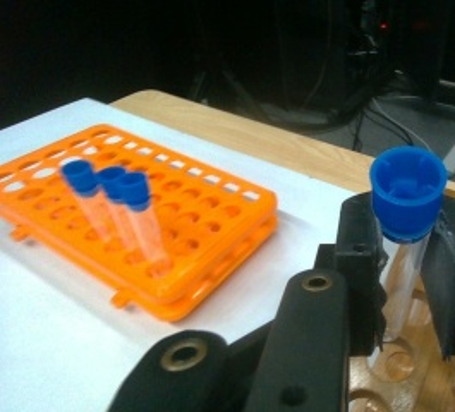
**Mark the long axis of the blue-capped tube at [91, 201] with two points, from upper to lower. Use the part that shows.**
[73, 160] and [108, 240]

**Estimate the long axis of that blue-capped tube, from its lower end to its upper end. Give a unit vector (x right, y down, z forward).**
[-0.05, -0.69, -0.72]

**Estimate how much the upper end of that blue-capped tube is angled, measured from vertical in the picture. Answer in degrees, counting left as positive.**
24

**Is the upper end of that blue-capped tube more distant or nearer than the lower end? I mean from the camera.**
Nearer

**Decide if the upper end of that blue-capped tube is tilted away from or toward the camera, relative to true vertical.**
Toward

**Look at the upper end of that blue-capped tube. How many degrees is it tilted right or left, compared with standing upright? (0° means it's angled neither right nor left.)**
Right by 5°

